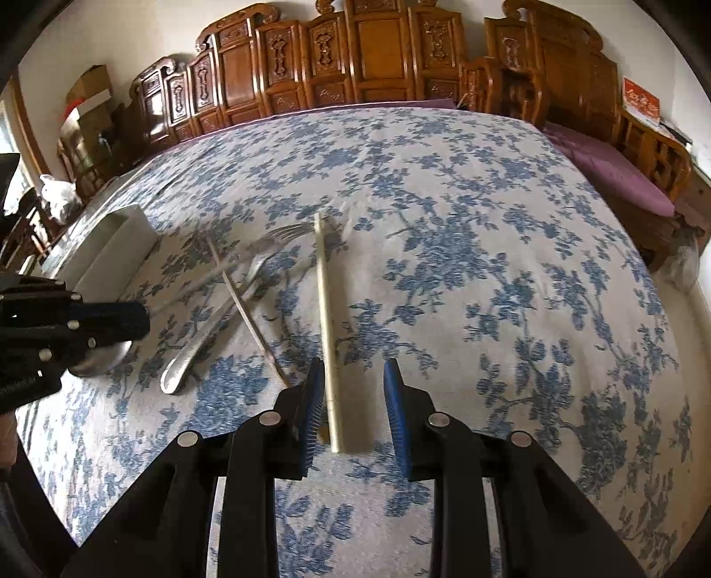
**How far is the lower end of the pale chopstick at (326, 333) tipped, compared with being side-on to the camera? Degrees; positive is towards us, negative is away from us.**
39

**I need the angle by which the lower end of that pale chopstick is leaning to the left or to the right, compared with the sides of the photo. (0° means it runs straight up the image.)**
Right by 5 deg

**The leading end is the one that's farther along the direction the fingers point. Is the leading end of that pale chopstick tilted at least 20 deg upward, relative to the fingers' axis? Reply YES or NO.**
YES

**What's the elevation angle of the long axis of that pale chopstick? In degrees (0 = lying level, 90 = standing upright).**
0 deg

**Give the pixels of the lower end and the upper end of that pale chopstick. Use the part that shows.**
(339, 452) and (318, 212)

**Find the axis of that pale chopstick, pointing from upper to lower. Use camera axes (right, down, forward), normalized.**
x=0.13, y=0.76, z=-0.64

